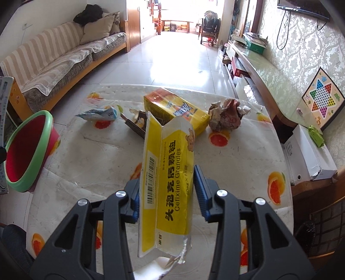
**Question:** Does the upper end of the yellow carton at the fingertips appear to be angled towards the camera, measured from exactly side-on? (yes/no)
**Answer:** No

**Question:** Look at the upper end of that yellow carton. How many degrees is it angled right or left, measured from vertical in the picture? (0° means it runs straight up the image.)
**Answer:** Right by 4°

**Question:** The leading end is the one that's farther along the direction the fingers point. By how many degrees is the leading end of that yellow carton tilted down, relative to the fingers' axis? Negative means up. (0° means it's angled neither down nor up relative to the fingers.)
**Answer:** -43

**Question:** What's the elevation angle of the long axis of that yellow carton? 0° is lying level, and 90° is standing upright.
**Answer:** 6°

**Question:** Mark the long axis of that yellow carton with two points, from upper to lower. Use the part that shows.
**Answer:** <172, 113> and <163, 262>

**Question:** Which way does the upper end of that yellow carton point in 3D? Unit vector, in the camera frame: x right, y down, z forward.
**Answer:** x=0.05, y=-0.87, z=0.50

